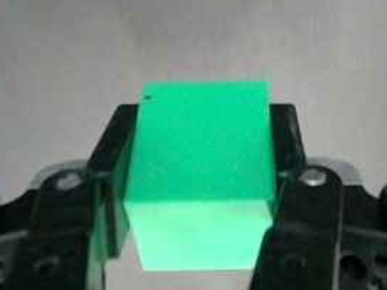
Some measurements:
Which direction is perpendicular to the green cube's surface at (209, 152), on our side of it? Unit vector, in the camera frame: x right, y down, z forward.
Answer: [-0.10, -0.62, -0.78]
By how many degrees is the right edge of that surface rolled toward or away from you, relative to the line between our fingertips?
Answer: 1° toward
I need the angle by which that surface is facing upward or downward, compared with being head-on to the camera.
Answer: 37° up
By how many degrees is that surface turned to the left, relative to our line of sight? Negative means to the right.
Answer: 6
